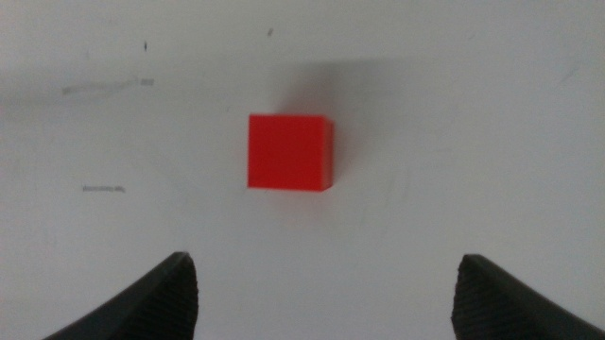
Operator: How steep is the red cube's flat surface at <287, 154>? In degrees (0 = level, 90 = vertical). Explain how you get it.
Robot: Normal (right, down, forward): [-0.17, 0.06, -0.98]
Up: [-0.20, 0.03, -0.98]
Result: 2 degrees
